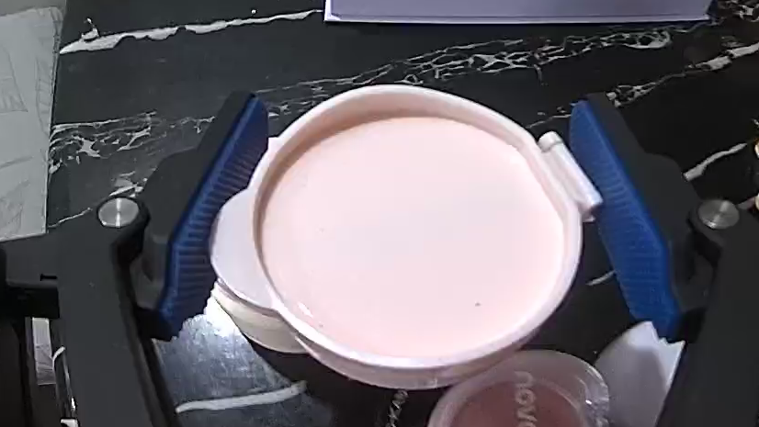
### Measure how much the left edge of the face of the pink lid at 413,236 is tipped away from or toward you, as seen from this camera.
3° toward

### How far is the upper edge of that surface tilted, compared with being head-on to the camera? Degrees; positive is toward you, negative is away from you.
-23

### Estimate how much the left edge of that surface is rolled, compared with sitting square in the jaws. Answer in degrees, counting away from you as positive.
-2

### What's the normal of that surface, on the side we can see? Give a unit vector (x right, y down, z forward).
(0.00, -0.43, -0.90)

